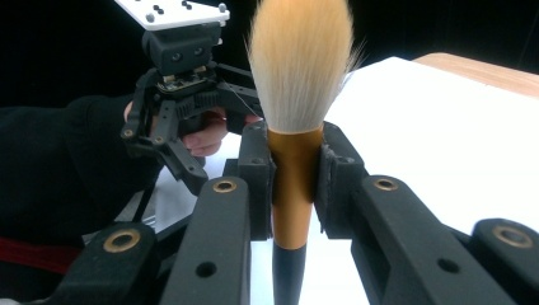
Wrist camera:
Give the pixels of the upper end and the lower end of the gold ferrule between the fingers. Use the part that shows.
(296,125) and (290,248)

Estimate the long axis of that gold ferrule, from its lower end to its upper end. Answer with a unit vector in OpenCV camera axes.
x=0.01, y=-0.89, z=-0.46

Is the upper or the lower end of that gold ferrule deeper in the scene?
lower

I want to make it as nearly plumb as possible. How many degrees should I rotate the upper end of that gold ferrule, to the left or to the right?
turn it 15 degrees left

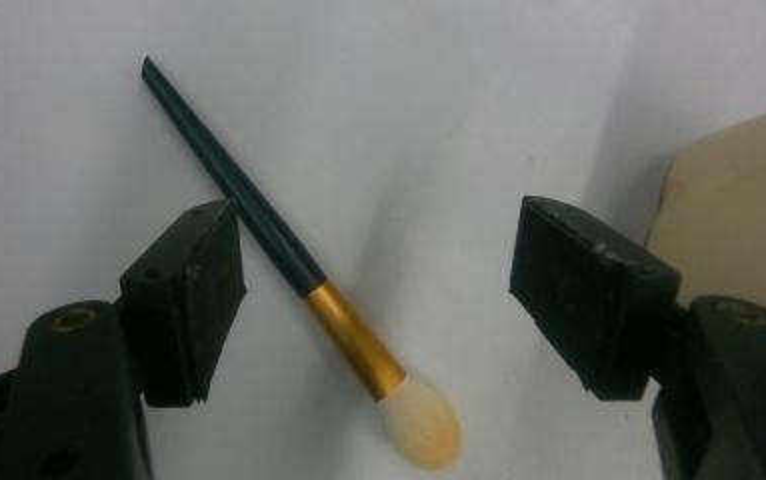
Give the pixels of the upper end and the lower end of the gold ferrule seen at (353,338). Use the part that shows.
(316,288) and (392,389)

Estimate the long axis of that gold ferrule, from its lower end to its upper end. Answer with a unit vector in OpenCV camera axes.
x=-0.60, y=-0.80, z=-0.06

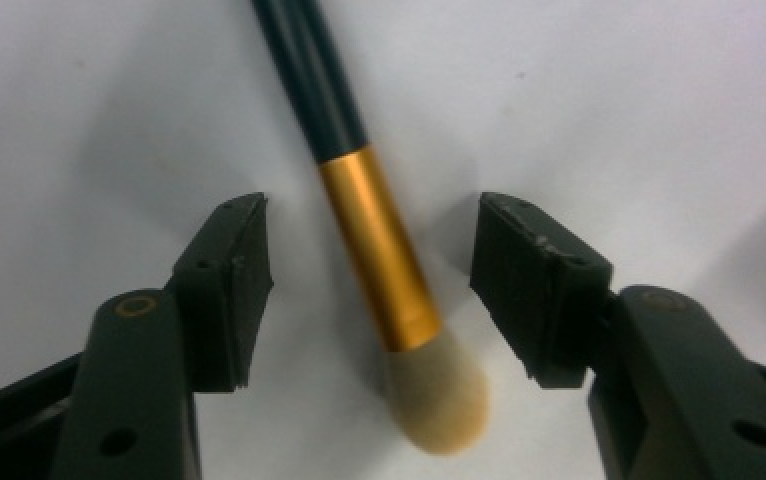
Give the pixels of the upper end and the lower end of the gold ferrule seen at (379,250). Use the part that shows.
(345,155) and (414,347)

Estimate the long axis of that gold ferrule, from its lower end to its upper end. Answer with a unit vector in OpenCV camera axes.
x=-0.32, y=-0.90, z=-0.30

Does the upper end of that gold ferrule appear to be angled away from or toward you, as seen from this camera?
toward

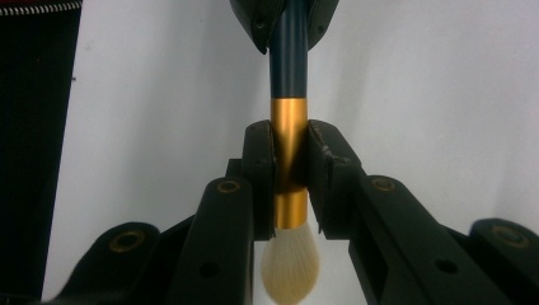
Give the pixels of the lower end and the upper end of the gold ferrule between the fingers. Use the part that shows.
(293,228) and (288,98)

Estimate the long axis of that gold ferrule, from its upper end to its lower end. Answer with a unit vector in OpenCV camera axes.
x=0.05, y=0.98, z=0.20

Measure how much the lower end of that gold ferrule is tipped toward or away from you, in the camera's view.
14 degrees away

